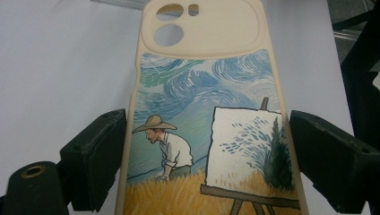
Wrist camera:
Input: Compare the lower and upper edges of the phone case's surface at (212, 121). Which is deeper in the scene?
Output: upper
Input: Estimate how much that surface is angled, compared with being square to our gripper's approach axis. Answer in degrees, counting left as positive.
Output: -1
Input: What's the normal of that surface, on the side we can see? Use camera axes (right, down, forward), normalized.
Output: (0.01, -0.42, -0.91)
